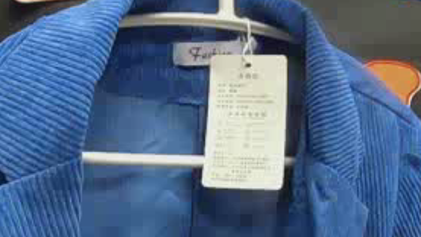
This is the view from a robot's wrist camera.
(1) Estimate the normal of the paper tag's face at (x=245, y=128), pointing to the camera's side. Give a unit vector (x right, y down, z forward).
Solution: [-0.15, -0.23, -0.96]
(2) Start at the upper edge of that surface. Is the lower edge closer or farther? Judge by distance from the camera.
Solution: closer
